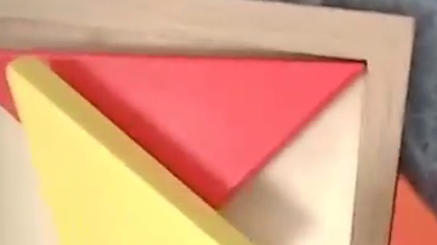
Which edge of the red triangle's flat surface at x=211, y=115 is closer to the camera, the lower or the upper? Upper.
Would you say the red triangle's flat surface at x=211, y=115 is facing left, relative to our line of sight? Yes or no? Yes.
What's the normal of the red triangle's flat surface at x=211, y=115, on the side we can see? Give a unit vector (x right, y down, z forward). [-0.31, 0.18, -0.93]
